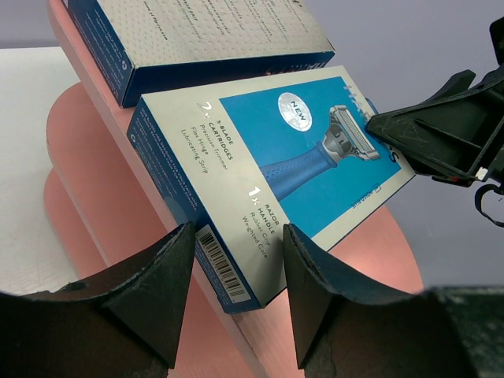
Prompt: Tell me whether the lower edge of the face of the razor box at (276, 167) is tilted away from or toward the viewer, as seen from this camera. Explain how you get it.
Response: Normal (right, down, forward): x=0.52, y=-0.38, z=-0.77
Result: Toward.

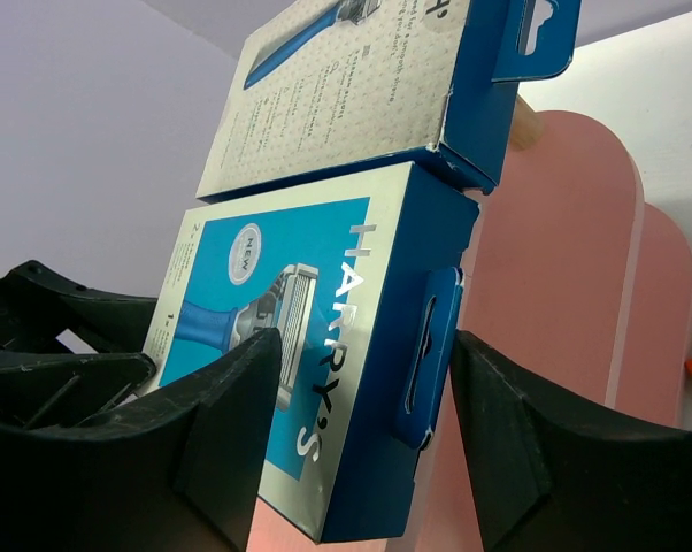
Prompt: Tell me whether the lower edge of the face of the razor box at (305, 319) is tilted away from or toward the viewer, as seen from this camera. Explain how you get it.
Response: Normal (right, down, forward): x=-0.74, y=-0.27, z=-0.61
Result: Toward.

